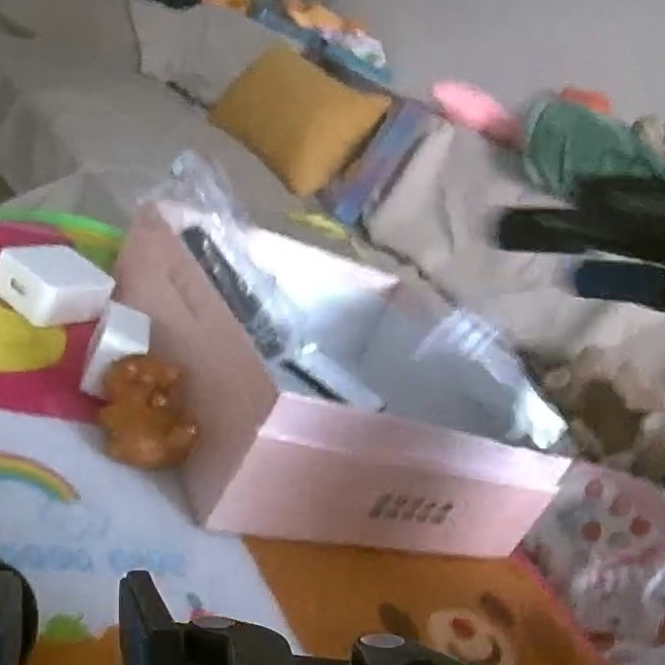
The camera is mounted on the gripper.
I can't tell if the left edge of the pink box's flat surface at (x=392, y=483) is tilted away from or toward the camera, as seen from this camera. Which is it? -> Toward.
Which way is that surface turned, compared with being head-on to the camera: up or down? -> Down.
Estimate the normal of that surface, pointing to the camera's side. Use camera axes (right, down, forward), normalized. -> x=0.45, y=0.47, z=-0.76
